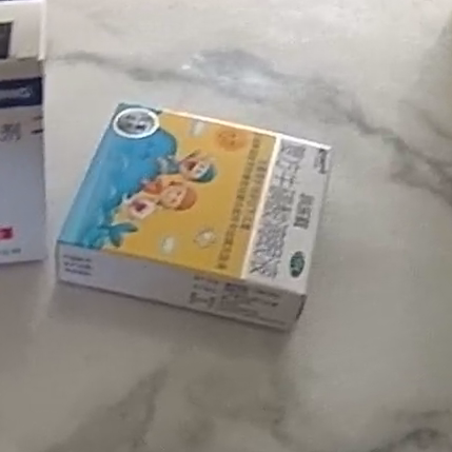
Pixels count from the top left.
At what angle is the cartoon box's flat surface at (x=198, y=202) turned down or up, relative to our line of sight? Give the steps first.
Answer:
Normal (right, down, forward): [0.14, -0.62, -0.77]
Result: up by 40 deg
